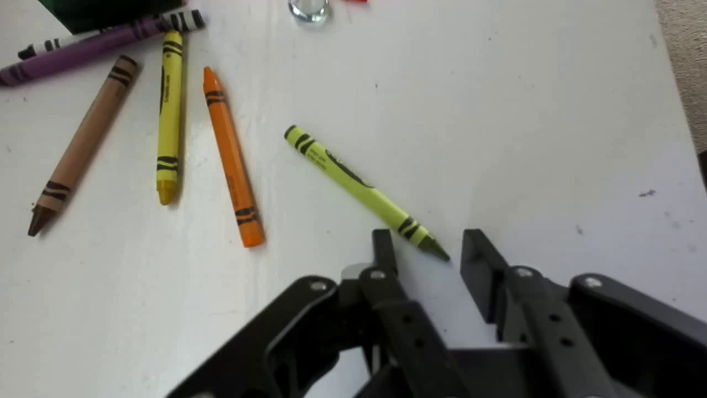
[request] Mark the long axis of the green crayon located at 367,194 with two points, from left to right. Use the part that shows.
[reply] 287,130 and 448,259
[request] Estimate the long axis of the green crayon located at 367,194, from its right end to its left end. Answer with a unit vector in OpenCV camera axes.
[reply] (-0.76, -0.62, 0.19)
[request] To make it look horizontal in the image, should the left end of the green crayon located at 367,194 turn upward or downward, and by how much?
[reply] turn it 39° down
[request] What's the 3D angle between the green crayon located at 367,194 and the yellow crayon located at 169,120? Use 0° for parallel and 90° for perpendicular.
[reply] 45°
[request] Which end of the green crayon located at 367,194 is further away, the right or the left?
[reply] left
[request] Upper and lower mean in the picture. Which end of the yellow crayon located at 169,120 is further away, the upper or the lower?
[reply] upper
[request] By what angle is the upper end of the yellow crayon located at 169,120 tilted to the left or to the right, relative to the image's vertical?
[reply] 3° right
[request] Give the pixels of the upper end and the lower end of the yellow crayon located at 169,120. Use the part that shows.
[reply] 174,30 and 164,204
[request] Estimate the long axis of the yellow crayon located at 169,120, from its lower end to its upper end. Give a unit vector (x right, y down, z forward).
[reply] (-0.07, -0.96, 0.28)
